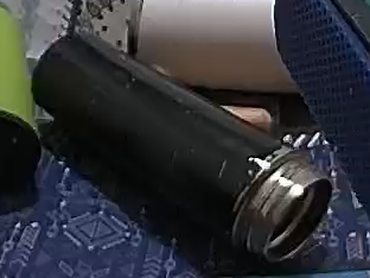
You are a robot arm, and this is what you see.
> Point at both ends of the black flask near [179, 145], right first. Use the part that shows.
[317, 227] and [42, 55]
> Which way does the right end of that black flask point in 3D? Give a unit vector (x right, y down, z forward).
[0.69, 0.45, -0.56]
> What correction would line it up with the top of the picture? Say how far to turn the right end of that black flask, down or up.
turn it 32 degrees up
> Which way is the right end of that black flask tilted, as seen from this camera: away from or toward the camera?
toward the camera
